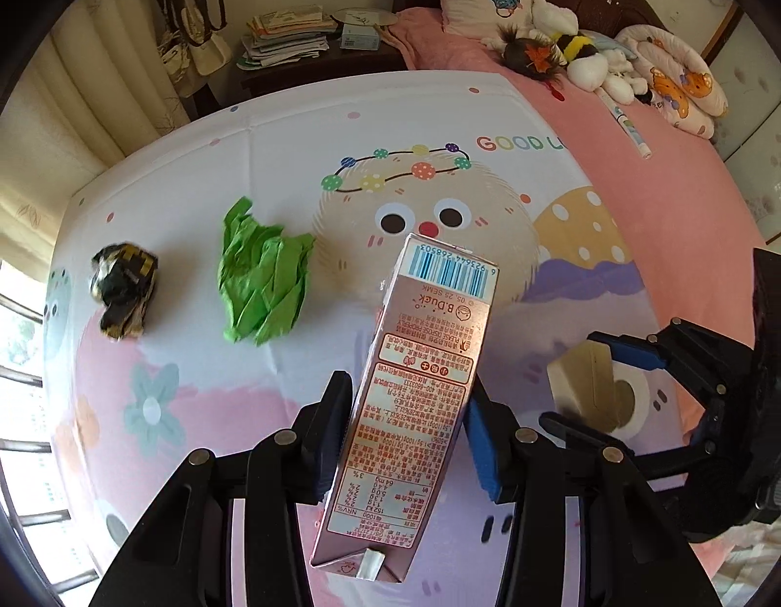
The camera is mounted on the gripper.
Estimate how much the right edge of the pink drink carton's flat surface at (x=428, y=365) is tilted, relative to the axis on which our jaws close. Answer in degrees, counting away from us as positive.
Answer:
5
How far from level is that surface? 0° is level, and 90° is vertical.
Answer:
5 deg
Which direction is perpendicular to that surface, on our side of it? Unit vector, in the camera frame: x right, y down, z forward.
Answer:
(0.06, -0.23, -0.97)
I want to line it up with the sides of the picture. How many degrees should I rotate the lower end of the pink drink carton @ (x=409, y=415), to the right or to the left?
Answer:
turn it 16 deg right
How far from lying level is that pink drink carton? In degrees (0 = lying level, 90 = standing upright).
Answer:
3 deg
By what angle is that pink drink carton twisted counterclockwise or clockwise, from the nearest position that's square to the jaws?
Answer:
17 deg CW
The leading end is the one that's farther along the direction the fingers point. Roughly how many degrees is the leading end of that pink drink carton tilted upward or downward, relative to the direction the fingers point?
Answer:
59 deg up
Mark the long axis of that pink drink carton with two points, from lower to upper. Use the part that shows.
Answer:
(x=358, y=581) and (x=453, y=243)
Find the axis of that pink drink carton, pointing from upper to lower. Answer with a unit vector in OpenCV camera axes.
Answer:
(-0.27, 0.93, -0.26)
